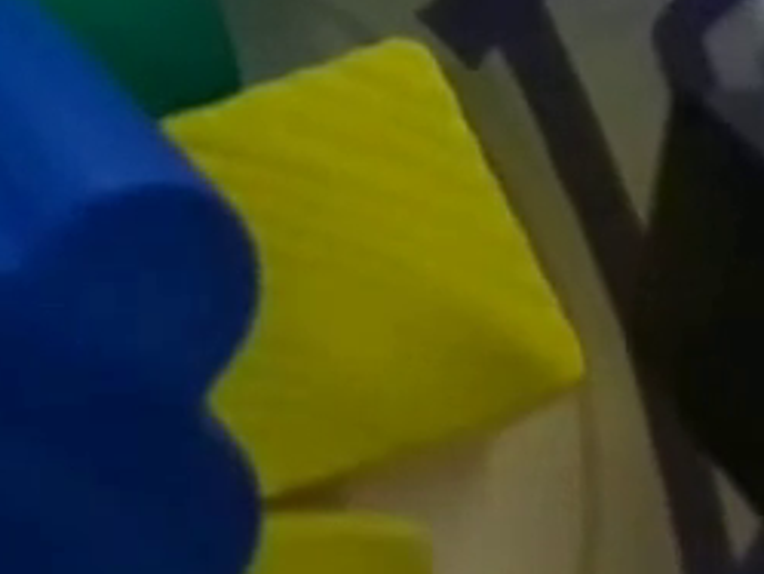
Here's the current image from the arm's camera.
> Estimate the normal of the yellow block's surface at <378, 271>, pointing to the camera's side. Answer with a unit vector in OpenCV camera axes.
x=0.27, y=-0.15, z=-0.95
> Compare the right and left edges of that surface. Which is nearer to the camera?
The left edge.
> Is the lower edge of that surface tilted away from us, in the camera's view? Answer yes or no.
No.
